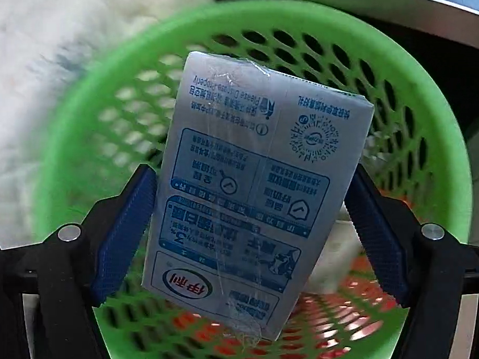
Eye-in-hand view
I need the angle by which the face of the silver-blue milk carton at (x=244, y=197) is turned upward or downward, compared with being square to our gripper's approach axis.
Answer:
upward by 15°
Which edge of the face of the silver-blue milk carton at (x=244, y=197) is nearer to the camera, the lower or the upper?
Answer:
the upper edge
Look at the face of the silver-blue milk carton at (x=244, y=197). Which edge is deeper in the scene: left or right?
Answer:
the left edge
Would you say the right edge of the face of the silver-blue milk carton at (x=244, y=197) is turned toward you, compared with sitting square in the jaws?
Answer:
yes
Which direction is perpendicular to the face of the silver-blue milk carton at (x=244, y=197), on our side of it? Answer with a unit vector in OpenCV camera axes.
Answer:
[-0.25, 0.27, -0.93]
